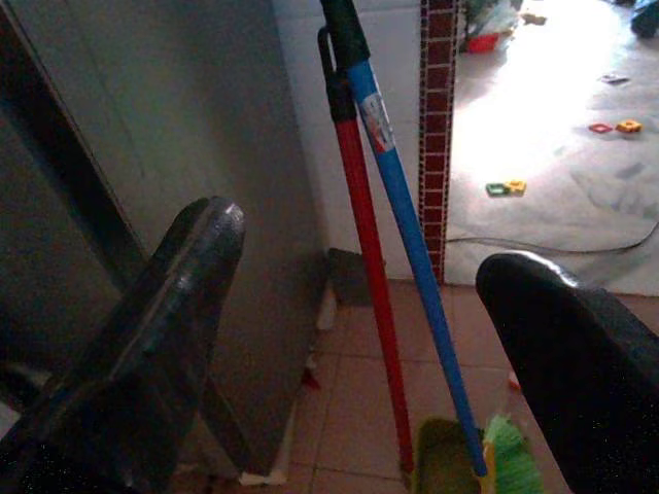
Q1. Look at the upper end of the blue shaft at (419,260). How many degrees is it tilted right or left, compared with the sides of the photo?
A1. 17 degrees left

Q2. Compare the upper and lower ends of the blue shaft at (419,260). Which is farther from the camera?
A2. the lower end

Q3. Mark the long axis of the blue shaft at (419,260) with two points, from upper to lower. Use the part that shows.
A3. (359,63) and (483,476)

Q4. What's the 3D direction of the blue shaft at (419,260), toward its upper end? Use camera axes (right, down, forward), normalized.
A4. (-0.34, -0.78, -0.53)

